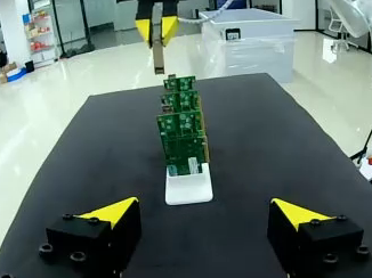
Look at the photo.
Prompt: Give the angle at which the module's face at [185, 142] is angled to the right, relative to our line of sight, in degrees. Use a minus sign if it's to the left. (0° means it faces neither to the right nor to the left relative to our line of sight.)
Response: 1

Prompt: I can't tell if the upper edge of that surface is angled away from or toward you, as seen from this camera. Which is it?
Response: Toward me

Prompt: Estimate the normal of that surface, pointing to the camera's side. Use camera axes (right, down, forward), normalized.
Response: x=0.02, y=0.53, z=-0.85

